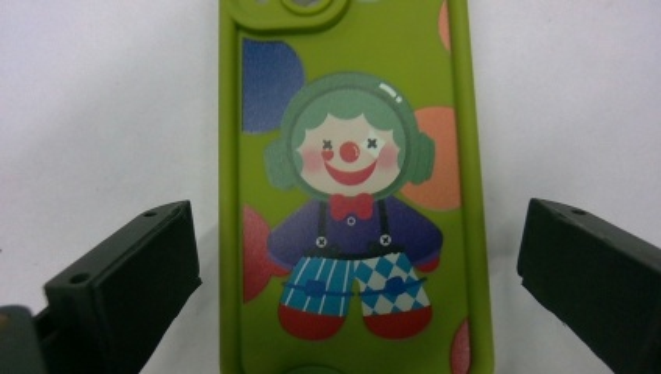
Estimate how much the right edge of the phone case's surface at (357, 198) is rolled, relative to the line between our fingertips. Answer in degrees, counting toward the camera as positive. 2
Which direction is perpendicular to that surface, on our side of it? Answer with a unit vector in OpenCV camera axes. x=-0.04, y=-0.09, z=-1.00
